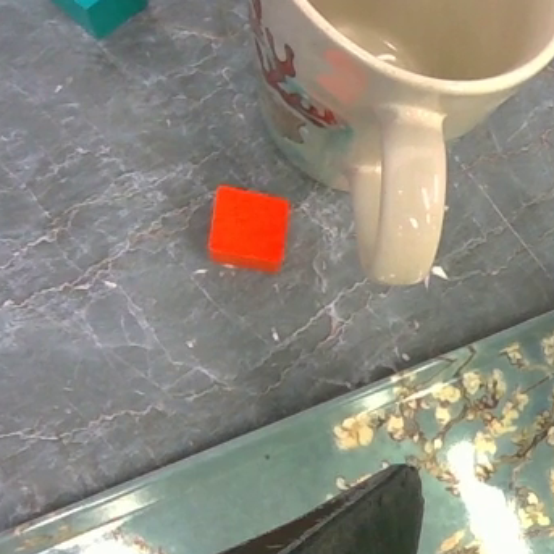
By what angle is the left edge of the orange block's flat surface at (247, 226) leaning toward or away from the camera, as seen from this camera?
Toward the camera by 3 degrees
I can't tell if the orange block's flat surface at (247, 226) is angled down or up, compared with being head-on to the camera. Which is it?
Up
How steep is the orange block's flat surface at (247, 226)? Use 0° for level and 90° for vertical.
5 degrees
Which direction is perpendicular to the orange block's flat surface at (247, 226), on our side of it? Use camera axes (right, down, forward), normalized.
[0.07, -0.10, -0.99]
